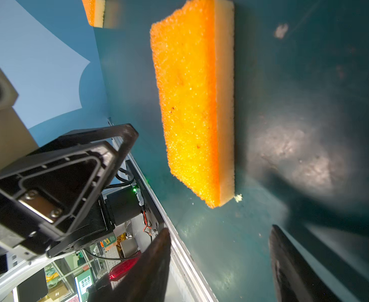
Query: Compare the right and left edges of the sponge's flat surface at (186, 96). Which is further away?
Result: left
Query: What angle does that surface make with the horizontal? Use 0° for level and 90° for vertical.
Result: 2°
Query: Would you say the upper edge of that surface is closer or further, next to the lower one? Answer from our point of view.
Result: closer
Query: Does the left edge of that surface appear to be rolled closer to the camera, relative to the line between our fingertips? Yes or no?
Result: no
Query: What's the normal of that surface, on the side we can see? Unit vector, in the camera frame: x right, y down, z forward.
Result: [-0.84, 0.28, -0.47]
